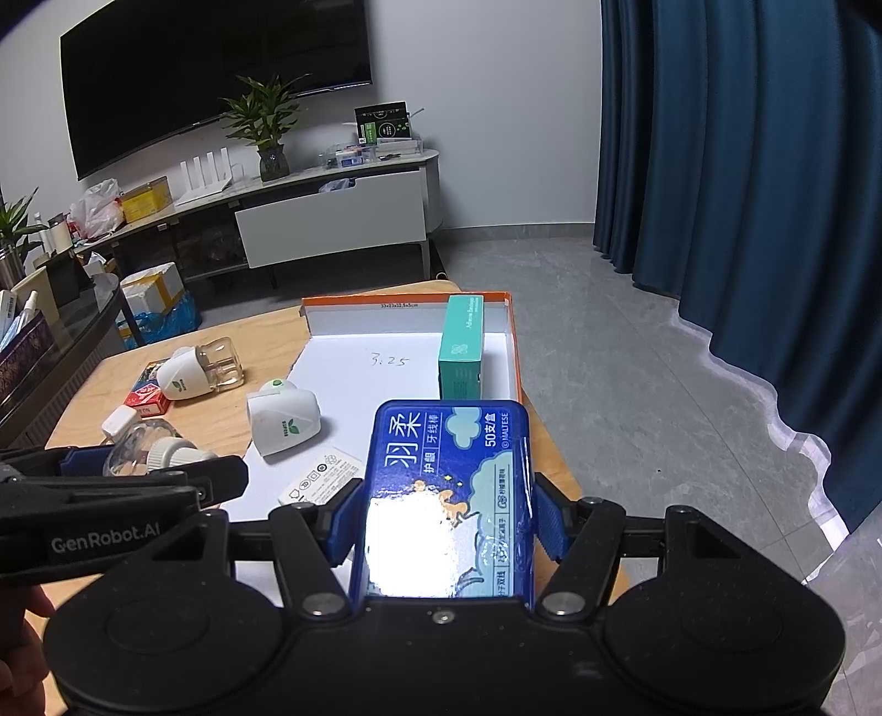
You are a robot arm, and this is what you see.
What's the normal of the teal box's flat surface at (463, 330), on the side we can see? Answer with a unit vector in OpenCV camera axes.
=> [-0.08, -0.80, -0.59]
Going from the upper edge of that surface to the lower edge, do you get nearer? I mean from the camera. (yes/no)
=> yes
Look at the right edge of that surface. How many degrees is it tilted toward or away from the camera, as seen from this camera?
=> 5 degrees toward
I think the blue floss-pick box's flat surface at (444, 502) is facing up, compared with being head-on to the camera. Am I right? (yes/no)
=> yes
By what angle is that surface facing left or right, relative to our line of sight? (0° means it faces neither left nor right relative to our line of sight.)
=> 4 degrees left
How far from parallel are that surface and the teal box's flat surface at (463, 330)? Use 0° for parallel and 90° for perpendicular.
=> 14 degrees
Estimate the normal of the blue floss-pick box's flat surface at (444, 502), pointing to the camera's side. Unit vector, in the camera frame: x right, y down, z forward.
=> [-0.07, -0.64, -0.76]
